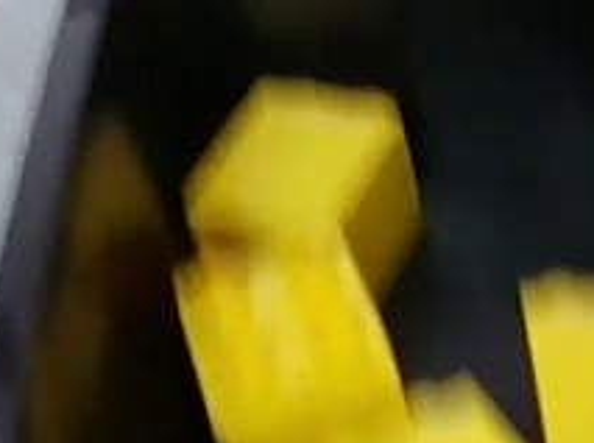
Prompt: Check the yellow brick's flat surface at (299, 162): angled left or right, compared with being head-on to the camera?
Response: Left.

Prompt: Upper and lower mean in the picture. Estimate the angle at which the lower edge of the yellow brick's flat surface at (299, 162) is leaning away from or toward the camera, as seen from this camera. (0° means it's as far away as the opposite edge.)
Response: 47° toward the camera.

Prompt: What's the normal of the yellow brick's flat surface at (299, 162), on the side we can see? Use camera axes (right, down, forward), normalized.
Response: x=-0.17, y=-0.69, z=-0.70

